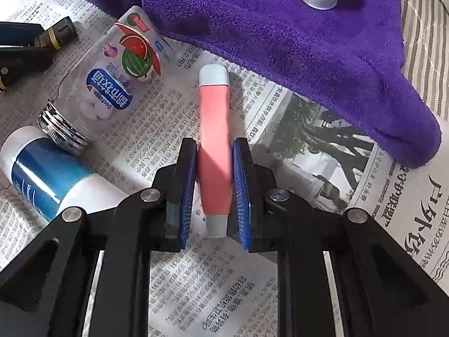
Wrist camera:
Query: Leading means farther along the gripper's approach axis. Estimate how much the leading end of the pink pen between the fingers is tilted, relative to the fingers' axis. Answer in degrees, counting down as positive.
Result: -49
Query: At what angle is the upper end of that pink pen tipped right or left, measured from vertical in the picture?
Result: Left by 1°
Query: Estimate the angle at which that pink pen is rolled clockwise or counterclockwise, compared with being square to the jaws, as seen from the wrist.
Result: Counterclockwise by 1°
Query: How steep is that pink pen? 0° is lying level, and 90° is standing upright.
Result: 1°
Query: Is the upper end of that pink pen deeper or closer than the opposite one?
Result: Deeper
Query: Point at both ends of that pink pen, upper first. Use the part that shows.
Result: (213, 64) and (216, 237)
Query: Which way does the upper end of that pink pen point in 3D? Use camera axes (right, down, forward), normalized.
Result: [-0.02, -0.99, 0.12]
